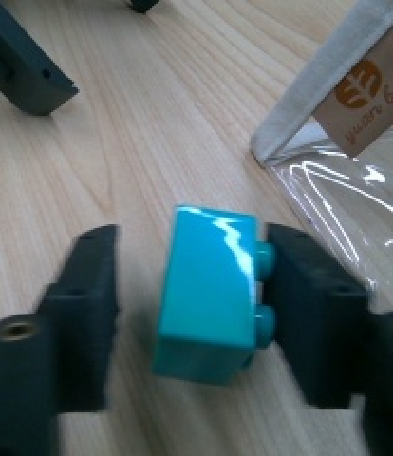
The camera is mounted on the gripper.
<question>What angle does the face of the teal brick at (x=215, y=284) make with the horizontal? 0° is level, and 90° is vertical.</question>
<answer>1°</answer>
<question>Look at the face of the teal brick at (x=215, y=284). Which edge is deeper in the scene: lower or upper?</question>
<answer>the upper edge</answer>
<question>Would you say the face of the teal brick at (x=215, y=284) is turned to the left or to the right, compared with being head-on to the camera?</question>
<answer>to the right</answer>
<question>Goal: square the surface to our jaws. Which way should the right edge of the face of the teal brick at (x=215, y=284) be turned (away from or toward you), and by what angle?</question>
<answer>turn it 1° toward me</answer>
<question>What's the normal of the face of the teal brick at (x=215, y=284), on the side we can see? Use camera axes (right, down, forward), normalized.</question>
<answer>[0.11, -0.55, -0.83]</answer>
